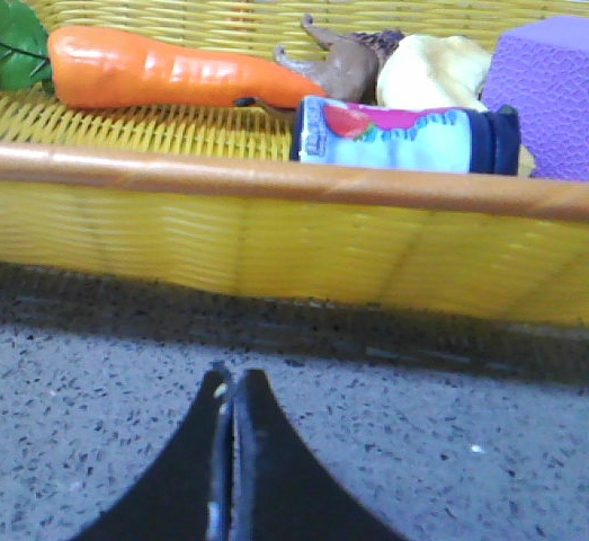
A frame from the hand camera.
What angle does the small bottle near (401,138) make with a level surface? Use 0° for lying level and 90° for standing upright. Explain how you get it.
Ends: right (522,148); left (292,129)
Axis, left to right (right, down, forward): [0.99, 0.11, 0.04]
Up: [0.11, -0.75, -0.65]
Result: 0 degrees

